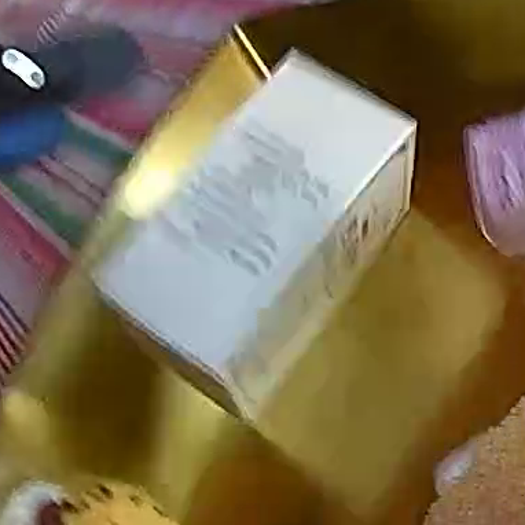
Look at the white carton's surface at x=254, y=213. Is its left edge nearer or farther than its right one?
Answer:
farther
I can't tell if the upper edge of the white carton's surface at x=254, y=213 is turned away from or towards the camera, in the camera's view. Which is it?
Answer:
away
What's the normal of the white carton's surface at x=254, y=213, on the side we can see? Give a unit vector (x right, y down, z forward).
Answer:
x=-0.27, y=-0.40, z=-0.87
